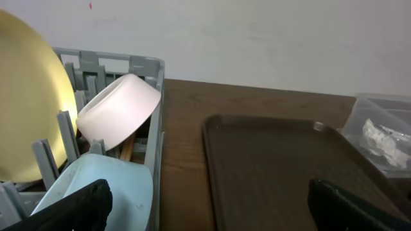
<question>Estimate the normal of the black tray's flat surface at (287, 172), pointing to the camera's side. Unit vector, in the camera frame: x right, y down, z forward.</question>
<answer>[0.14, -0.84, -0.53]</answer>
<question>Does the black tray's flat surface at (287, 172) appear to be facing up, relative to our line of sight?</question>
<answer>yep</answer>
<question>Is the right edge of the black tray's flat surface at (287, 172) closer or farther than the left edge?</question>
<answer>farther</answer>
